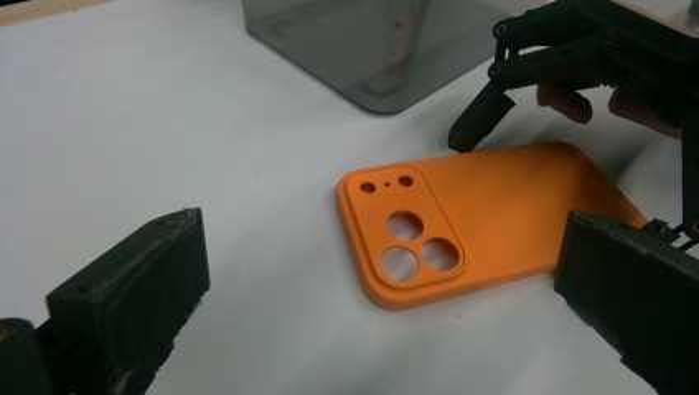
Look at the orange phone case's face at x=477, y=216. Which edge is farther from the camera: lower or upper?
the upper edge

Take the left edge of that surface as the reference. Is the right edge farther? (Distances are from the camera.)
yep

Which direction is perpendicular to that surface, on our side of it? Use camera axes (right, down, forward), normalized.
x=0.11, y=-0.61, z=-0.79

